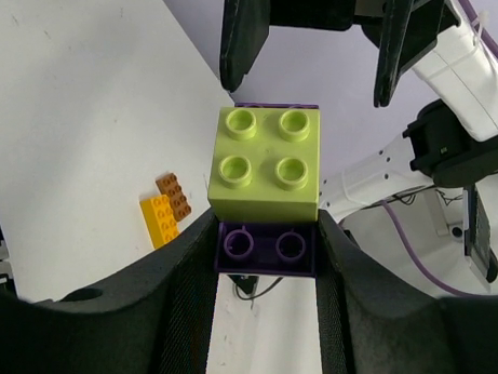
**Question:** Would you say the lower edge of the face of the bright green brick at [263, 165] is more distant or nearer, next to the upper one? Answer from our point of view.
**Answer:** nearer

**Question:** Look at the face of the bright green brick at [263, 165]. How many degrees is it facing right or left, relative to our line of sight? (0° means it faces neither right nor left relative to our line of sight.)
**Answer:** left by 4 degrees

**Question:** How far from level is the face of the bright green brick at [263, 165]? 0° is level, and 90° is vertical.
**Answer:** 63 degrees

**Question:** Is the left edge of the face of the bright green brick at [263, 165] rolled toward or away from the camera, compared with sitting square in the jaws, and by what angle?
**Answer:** away by 1 degree

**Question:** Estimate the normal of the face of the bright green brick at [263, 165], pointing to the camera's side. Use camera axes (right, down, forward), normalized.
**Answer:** (-0.10, -0.48, -0.87)

